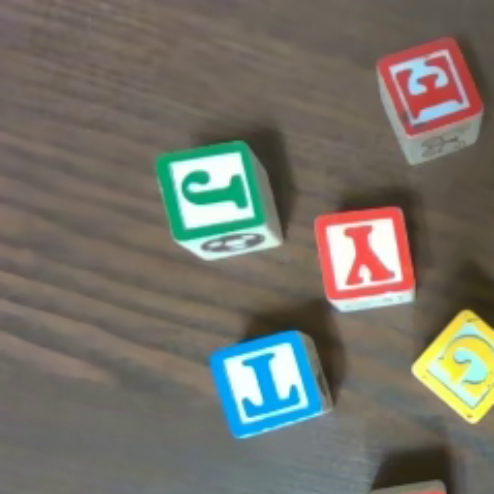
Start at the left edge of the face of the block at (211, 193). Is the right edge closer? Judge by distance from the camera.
yes
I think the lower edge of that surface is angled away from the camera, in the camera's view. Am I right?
no
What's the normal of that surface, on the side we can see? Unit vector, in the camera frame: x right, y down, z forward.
[-0.23, -0.20, -0.95]
